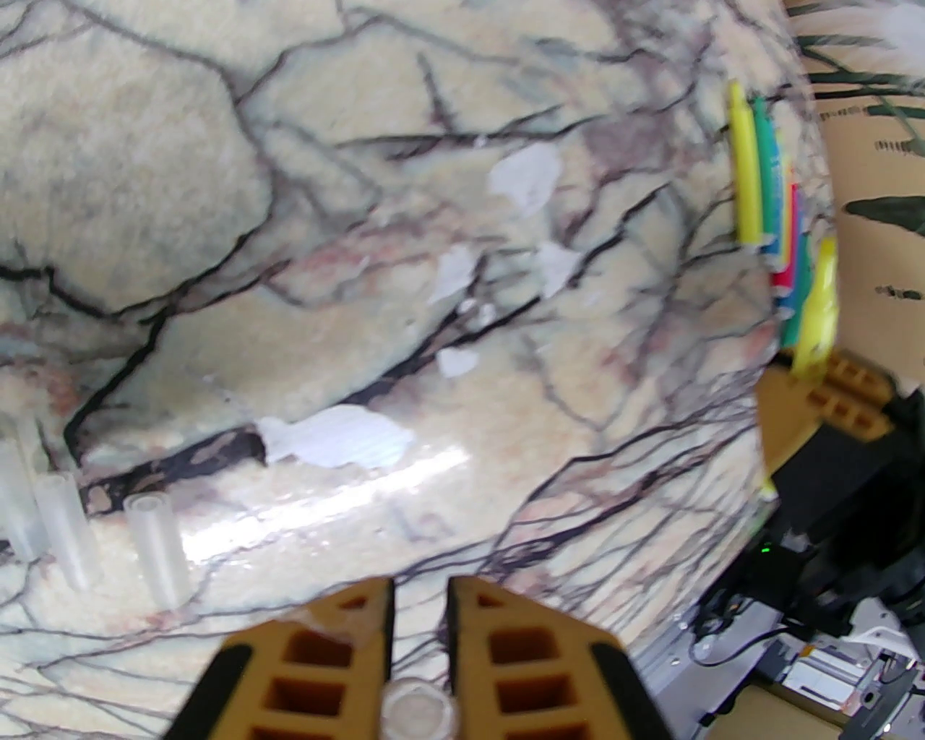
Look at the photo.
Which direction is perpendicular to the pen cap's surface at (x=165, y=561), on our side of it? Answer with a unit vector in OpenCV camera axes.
(0.53, 0.20, -0.82)

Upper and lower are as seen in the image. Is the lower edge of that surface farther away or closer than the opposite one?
Farther away.

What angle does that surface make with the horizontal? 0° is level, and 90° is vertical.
1 degree.

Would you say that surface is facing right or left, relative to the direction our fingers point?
Right.

